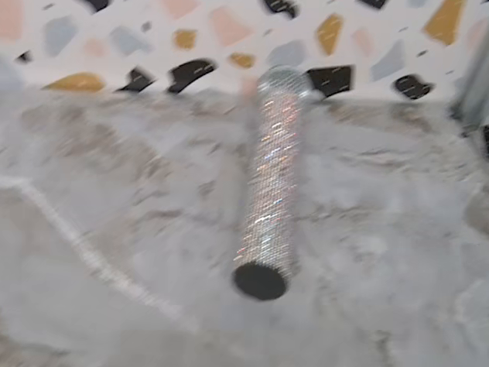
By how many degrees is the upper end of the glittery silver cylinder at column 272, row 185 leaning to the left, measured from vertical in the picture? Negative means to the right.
-6
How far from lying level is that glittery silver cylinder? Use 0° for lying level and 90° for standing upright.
3°
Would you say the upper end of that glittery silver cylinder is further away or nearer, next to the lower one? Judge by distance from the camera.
further away
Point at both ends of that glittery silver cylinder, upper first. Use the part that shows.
column 284, row 67 and column 259, row 300
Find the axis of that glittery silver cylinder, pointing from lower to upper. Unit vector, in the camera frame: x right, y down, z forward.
x=0.11, y=-0.69, z=0.72
